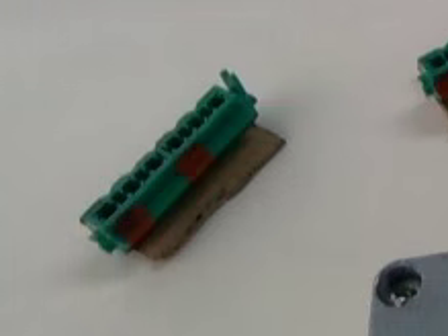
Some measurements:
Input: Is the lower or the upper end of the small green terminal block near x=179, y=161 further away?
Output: Upper.
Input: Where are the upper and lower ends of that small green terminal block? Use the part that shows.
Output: x=250, y=87 and x=98, y=244
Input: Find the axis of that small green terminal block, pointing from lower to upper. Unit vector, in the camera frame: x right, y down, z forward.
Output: x=0.63, y=-0.75, z=0.20
